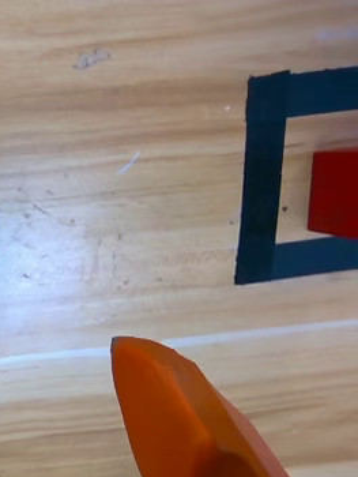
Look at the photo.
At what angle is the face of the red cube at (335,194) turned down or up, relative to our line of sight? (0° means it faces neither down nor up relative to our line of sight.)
down by 4 deg
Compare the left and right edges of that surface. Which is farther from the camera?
left
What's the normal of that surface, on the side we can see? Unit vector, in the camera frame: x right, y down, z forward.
(-0.90, 0.07, -0.42)
